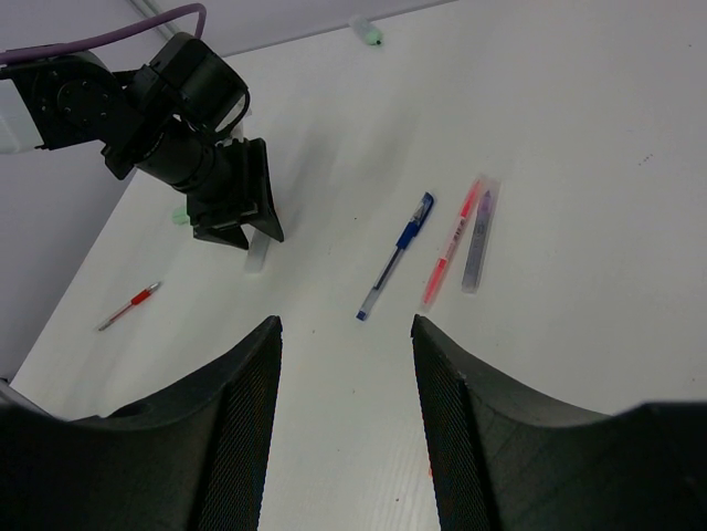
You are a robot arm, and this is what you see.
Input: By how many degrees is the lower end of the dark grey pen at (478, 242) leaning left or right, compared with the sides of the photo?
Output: 11 degrees left
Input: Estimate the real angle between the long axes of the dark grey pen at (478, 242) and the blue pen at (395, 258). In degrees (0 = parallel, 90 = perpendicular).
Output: 19 degrees
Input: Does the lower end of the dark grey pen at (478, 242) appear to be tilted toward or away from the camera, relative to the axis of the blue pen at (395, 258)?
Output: toward the camera
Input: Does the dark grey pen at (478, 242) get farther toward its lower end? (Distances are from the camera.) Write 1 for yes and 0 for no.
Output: 0
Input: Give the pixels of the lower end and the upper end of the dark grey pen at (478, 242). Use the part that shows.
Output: (468, 292) and (488, 190)
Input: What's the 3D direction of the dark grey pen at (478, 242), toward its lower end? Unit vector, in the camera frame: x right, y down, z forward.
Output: [-0.28, 0.89, -0.36]
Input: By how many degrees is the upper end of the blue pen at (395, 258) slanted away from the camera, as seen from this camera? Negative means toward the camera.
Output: 11
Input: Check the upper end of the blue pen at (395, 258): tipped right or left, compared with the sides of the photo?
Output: right
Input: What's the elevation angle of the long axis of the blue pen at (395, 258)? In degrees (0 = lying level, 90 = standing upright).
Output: 3 degrees
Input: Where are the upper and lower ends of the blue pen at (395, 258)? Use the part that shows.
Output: (431, 195) and (359, 319)
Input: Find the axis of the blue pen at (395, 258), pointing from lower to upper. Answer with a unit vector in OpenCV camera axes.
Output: [0.51, -0.85, 0.12]
